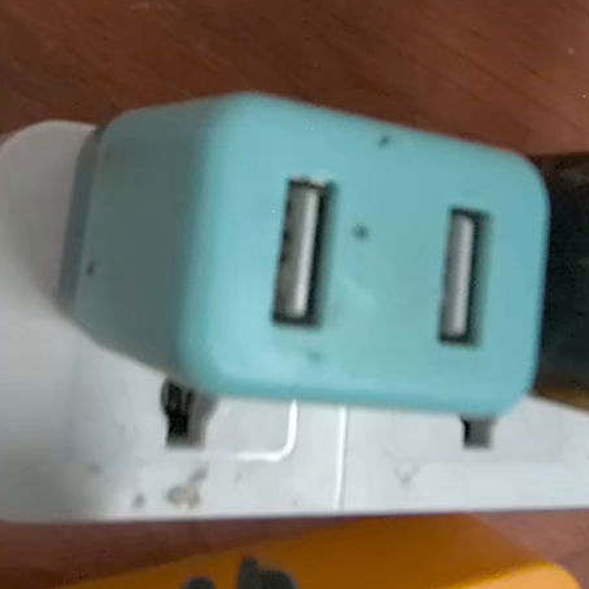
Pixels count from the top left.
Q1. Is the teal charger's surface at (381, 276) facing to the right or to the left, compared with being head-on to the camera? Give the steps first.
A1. Normal (right, down, forward): [0.38, 0.11, -0.92]
Result: right

